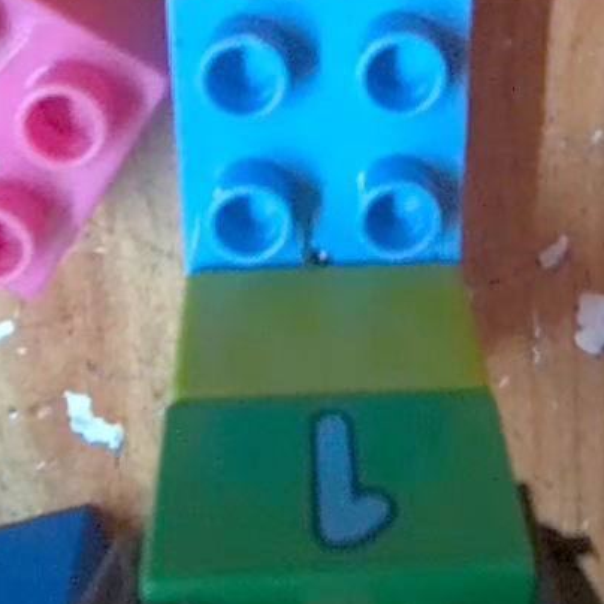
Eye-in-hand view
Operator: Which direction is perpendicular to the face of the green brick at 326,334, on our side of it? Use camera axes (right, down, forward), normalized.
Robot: x=-0.03, y=-0.77, z=-0.64
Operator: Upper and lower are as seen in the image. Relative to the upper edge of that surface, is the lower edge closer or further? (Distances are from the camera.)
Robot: closer
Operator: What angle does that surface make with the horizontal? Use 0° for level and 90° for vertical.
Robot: 86 degrees
